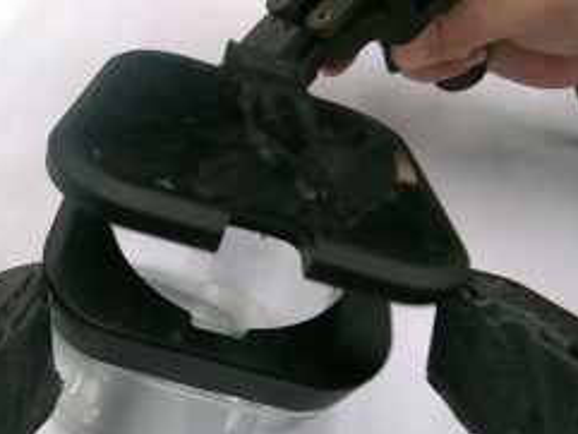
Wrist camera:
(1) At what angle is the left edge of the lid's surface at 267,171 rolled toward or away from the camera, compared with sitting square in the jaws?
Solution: Toward the camera by 12 deg.
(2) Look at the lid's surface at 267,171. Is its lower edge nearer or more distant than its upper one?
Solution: Nearer.
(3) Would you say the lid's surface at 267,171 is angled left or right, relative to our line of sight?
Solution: Right.
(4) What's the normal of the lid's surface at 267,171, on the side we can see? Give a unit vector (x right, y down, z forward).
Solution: (0.34, -0.75, -0.57)
